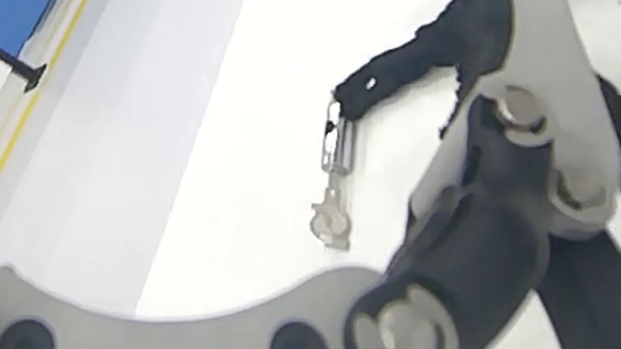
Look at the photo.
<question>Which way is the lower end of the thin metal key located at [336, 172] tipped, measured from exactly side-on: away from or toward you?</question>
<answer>toward</answer>
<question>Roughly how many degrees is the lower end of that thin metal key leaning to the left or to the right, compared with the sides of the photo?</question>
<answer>left by 6 degrees</answer>
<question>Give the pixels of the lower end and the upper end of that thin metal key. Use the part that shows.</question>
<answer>[328, 248] and [343, 102]</answer>
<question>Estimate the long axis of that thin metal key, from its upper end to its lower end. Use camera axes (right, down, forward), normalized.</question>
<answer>[-0.15, 0.90, -0.41]</answer>
